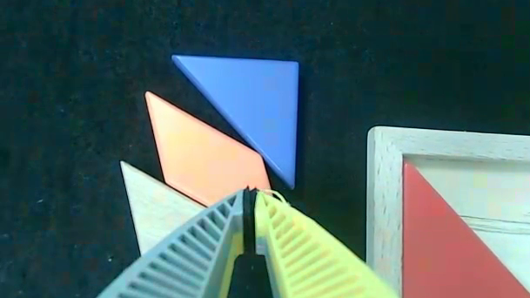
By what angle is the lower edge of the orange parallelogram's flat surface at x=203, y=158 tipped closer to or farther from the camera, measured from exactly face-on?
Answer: closer by 6°
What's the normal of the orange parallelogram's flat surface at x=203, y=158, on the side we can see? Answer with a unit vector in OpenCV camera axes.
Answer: [0.00, -0.12, -0.99]
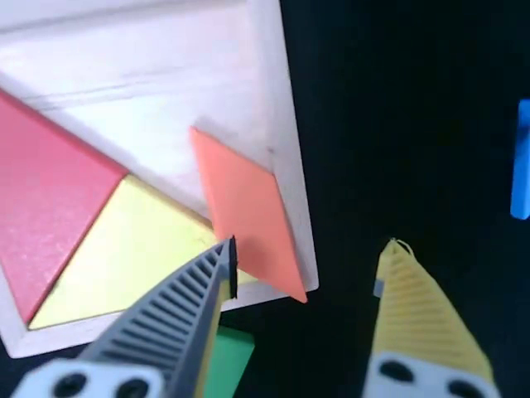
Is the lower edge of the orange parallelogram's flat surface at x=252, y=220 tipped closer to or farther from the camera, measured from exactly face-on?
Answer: farther
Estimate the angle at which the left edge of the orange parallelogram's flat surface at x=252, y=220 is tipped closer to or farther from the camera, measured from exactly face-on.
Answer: closer by 2°
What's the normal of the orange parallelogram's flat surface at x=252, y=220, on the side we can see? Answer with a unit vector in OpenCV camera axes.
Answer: [0.07, 0.18, -0.98]
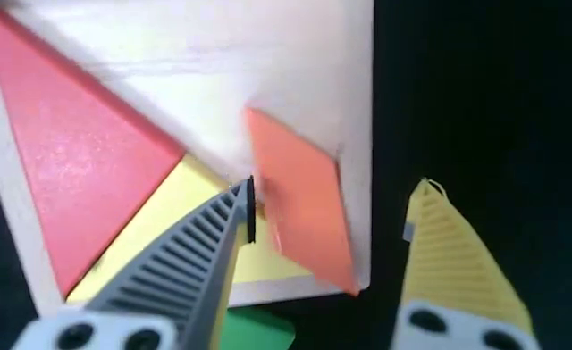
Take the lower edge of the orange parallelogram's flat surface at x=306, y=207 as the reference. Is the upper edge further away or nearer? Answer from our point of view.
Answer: nearer
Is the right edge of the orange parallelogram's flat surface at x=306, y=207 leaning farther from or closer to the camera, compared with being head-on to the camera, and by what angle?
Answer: farther by 7°
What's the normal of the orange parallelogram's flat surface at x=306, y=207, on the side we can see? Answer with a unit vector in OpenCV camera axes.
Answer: [0.06, 0.37, -0.93]
